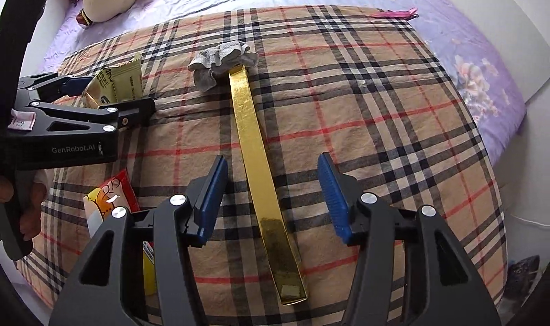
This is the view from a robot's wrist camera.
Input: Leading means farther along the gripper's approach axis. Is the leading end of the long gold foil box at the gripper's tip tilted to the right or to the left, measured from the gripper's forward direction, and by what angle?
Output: 18° left
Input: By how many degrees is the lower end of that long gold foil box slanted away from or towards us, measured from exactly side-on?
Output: 23° towards
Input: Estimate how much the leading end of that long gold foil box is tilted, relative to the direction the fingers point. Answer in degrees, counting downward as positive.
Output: -38
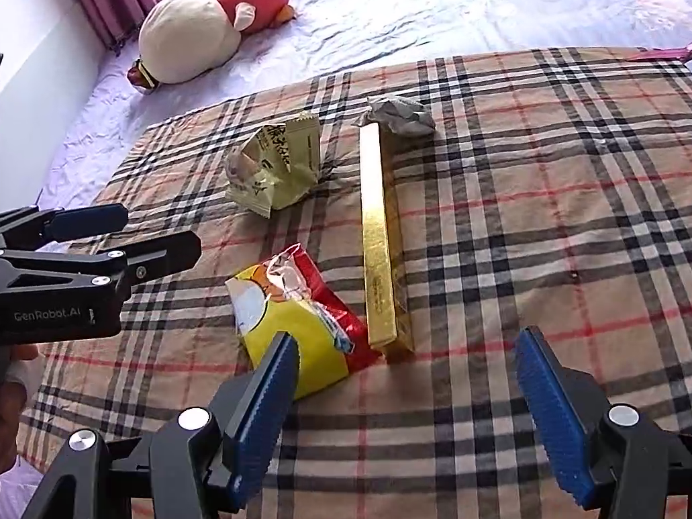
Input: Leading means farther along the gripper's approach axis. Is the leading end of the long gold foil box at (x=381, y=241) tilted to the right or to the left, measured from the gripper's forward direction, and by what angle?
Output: 7° left
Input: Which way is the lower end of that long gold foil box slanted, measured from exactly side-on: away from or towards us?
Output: Towards
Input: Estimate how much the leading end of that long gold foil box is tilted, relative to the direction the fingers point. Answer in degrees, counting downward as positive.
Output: -35
